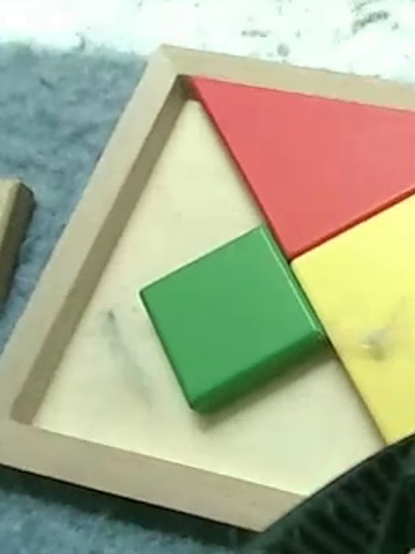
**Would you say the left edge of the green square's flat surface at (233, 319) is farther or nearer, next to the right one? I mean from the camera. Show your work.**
Normal (right, down, forward): [-0.41, -0.41, -0.81]
Result: Farther.

